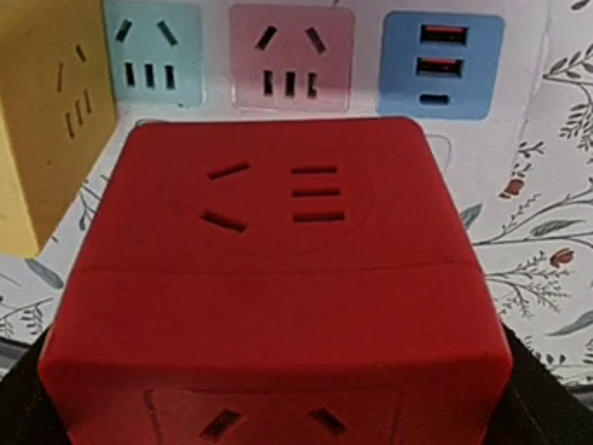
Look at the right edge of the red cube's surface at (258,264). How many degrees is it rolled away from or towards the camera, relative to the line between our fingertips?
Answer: 0°.
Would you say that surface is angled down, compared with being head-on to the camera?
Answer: Nope.
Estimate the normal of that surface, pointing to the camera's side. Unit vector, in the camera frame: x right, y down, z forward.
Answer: [0.01, -0.74, -0.67]
